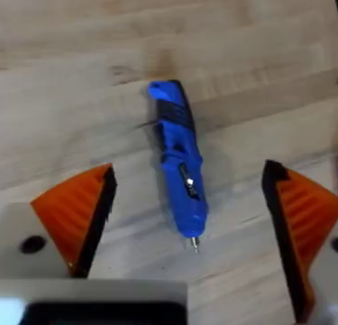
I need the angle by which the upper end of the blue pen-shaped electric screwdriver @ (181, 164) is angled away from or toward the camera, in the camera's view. away by 3 degrees
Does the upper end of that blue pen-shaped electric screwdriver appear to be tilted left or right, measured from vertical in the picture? left
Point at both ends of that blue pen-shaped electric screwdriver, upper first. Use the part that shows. (168, 79) and (195, 251)
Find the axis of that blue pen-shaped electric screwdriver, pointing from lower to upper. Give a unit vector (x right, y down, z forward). x=-0.15, y=-0.99, z=0.06
